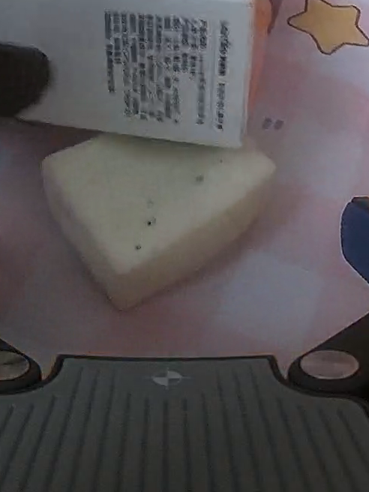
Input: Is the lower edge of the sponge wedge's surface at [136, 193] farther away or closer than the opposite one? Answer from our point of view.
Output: Closer
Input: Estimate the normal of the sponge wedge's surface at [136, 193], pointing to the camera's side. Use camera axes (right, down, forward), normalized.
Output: (0.01, -0.35, -0.94)
